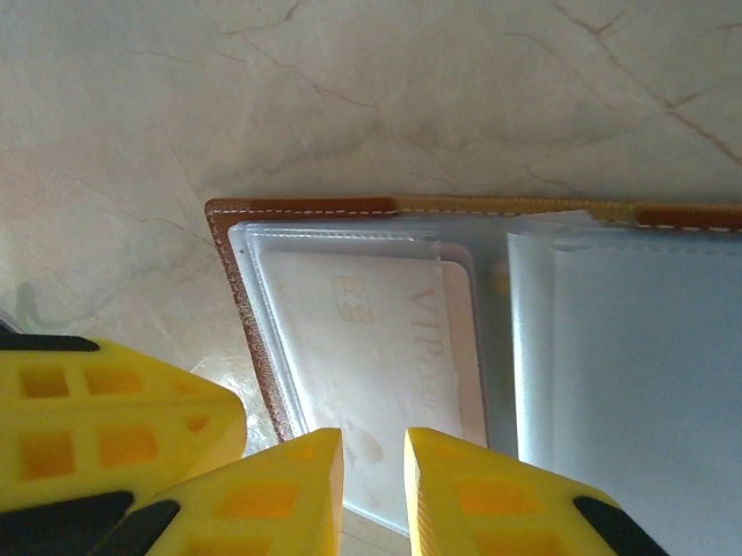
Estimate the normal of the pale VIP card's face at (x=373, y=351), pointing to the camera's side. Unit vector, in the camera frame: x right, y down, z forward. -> (-0.54, 0.39, -0.75)
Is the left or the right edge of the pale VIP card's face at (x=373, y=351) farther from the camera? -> The left edge.
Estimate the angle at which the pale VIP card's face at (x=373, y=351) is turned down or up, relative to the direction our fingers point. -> Down by 1°.
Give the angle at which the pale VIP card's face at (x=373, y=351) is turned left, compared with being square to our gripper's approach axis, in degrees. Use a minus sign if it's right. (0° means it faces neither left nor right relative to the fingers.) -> 33
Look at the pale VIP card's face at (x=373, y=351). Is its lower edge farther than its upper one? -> Yes.
